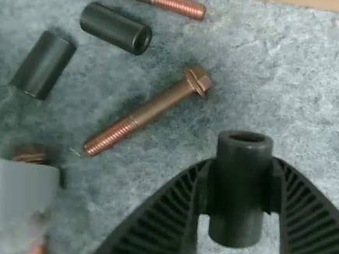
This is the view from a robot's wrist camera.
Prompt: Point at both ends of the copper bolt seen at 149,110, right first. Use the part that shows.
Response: 207,73 and 85,152

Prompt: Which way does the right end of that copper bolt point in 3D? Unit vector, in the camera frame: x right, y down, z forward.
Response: [0.82, -0.56, -0.12]

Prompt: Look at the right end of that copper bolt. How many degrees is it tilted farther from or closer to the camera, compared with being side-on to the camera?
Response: Closer by 8°.

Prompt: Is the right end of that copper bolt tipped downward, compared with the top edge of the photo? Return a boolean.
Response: False

